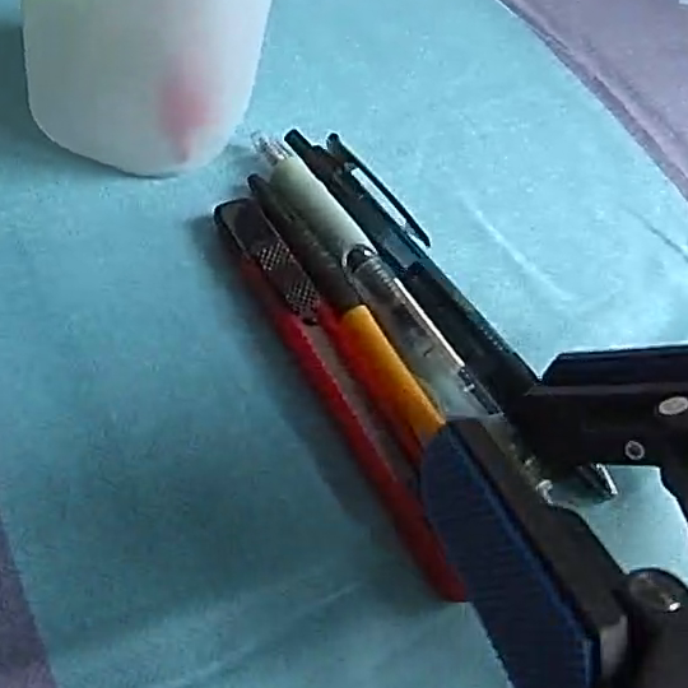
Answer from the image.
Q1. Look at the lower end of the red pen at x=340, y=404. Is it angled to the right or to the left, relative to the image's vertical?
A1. to the right

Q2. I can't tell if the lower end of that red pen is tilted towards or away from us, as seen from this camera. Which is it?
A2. towards us

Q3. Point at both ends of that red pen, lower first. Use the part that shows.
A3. x=456, y=604 and x=219, y=205

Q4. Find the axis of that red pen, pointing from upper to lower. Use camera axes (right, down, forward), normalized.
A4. (0.51, 0.81, -0.30)

